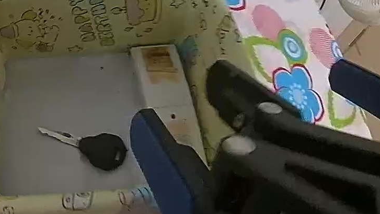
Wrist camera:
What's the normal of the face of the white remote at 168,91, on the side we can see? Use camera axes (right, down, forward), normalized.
[0.39, -0.37, -0.84]

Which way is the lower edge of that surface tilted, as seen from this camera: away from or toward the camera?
toward

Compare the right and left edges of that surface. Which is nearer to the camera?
left

